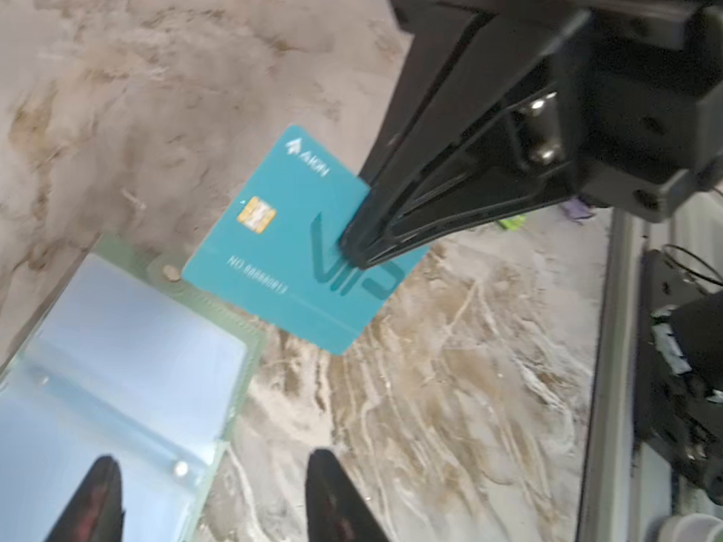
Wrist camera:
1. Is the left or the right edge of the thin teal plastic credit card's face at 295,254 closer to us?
Left.
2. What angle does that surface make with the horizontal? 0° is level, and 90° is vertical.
60 degrees.
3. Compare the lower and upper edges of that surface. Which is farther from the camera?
Lower.
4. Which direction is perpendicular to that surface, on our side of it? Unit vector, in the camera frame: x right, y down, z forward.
[0.57, 0.54, -0.62]
